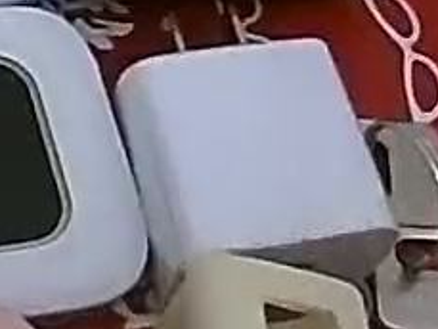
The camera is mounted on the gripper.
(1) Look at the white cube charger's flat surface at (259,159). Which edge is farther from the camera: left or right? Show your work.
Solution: Normal (right, down, forward): (0.28, -0.53, -0.80)
Result: The right edge
